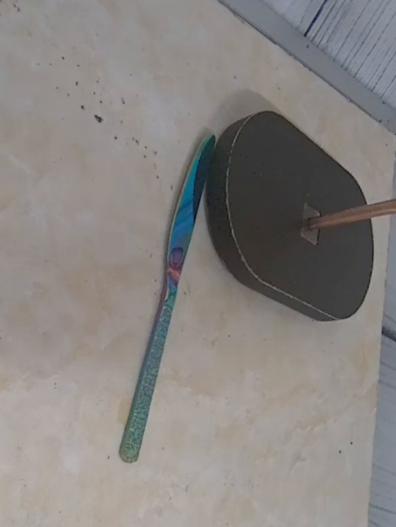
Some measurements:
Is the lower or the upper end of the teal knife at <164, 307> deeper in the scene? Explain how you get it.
Ends: upper <206, 133>; lower <127, 462>
Axis, lower to upper (right, down, forward): (0.20, -0.90, 0.39)
Result: the upper end
